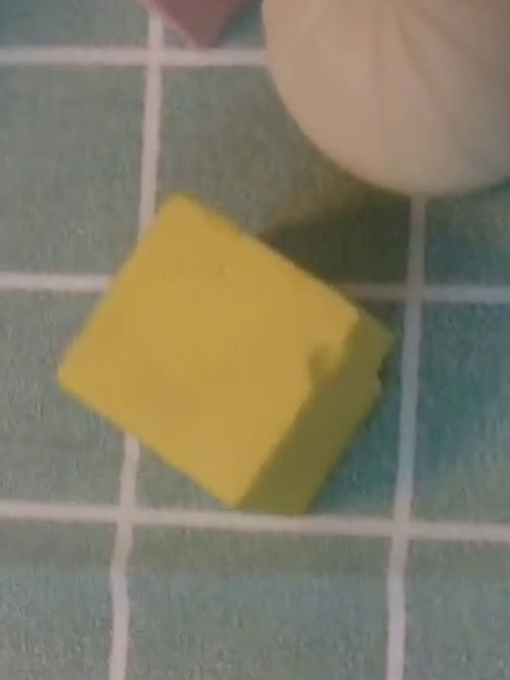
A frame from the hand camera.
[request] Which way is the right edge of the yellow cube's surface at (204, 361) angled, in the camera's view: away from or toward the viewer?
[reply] Toward.
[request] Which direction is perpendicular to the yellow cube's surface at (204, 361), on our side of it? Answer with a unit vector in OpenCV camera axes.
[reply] [-0.29, -0.15, -0.94]
